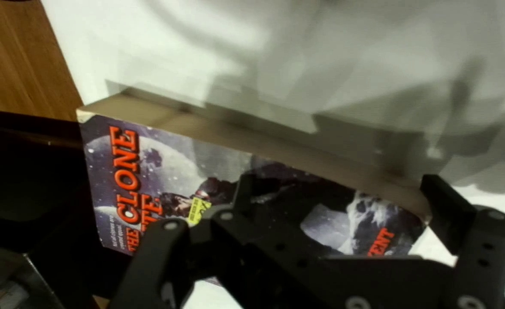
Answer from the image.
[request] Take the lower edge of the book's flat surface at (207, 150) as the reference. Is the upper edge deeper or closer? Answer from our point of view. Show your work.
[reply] Normal (right, down, forward): [-0.23, 0.49, -0.84]
Result: closer
